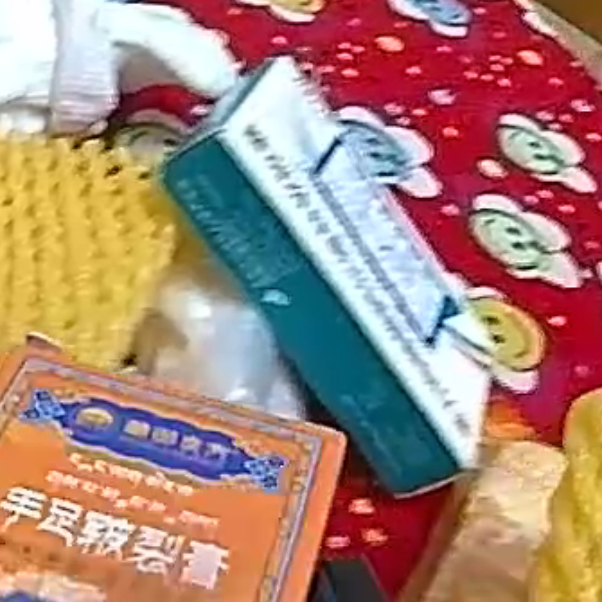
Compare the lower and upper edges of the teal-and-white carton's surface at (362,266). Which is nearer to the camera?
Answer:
Lower
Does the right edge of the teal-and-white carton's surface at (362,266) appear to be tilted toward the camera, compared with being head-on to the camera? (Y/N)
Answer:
N
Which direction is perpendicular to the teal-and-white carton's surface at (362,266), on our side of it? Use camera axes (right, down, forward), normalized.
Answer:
x=0.78, y=-0.41, z=-0.48
